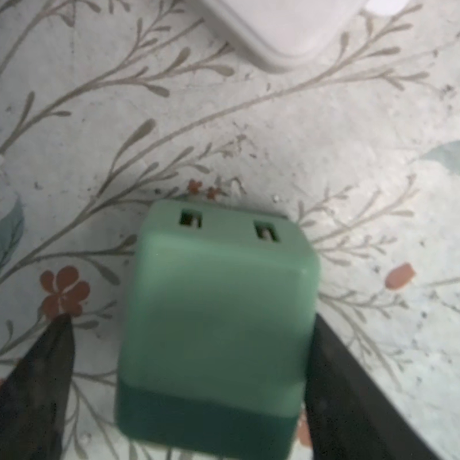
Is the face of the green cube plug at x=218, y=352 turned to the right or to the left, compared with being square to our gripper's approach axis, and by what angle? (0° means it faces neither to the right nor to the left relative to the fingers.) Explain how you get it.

Normal (right, down, forward): (0.06, 0.34, -0.94)
Fingers: (-0.10, -0.67, 0.74)
Result: left by 4 degrees

